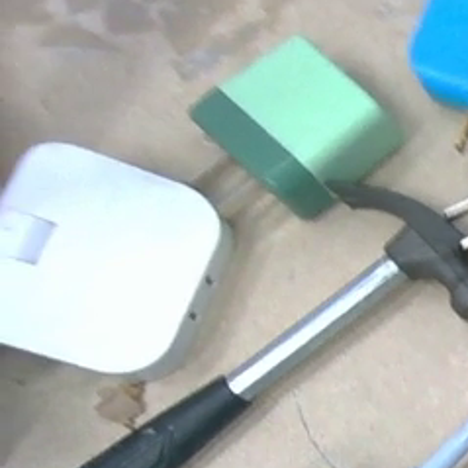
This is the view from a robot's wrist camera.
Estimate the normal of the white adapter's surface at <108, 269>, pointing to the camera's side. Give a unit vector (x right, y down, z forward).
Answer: x=-0.24, y=-0.30, z=-0.92
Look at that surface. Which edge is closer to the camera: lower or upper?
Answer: The lower edge
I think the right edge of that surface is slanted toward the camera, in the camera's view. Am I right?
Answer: Yes
